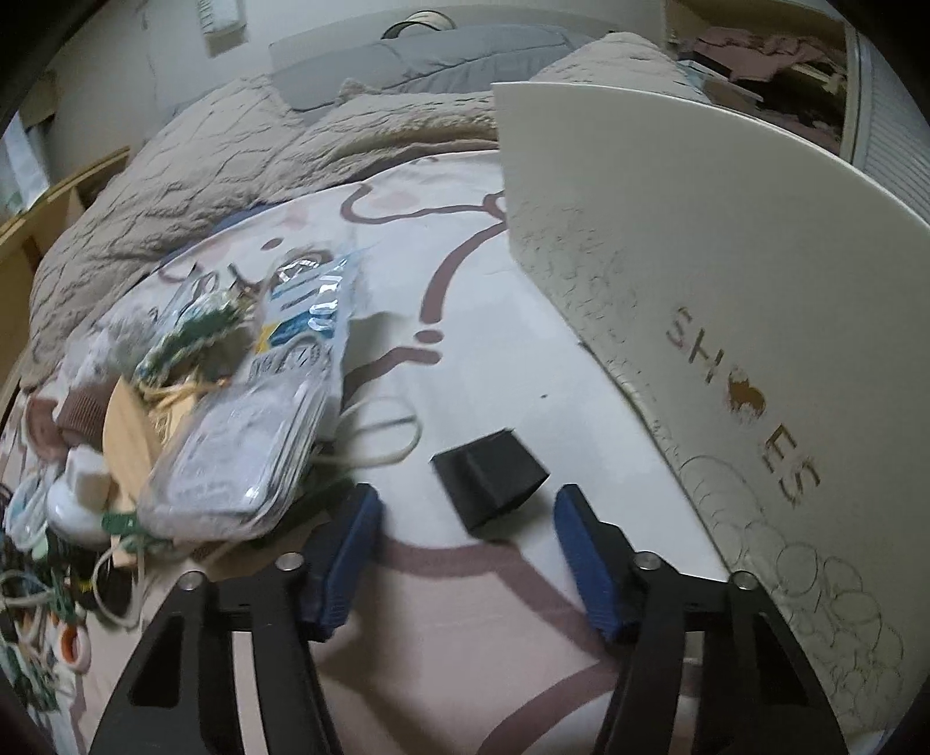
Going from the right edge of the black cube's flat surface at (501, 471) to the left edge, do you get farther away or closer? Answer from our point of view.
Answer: Closer
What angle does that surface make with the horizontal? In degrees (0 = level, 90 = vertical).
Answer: 10 degrees
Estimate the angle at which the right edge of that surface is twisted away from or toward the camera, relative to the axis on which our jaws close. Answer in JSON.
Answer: {"direction": "away", "degrees": 4}
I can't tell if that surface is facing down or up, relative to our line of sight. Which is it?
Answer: Up
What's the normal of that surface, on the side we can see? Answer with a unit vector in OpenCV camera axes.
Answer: x=0.07, y=-0.68, z=-0.73
